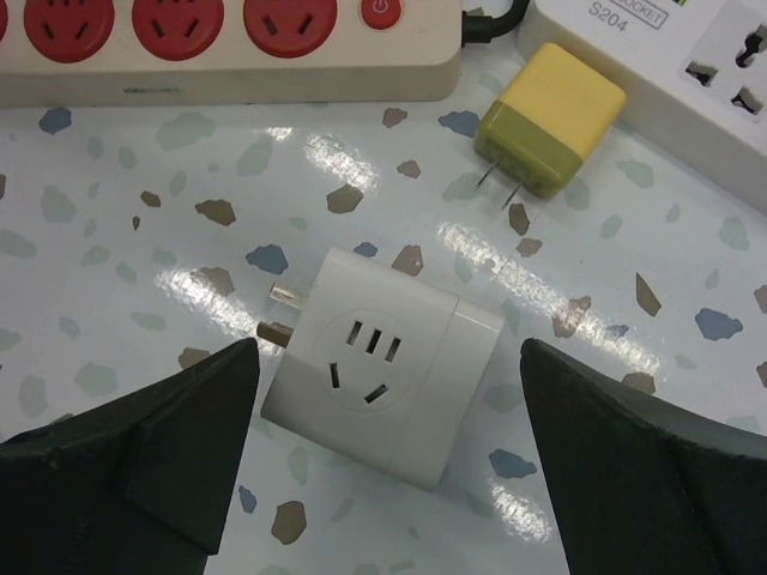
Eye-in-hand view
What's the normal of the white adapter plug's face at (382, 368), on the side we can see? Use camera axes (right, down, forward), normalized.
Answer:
x=-0.10, y=-0.05, z=-0.99
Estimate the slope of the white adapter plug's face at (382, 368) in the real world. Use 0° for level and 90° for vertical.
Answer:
1 deg
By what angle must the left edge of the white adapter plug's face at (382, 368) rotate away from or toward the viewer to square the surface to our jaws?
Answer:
Turn it toward the viewer by 5 deg
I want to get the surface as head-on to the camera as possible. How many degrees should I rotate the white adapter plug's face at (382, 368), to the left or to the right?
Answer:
Turn it right by 6 deg
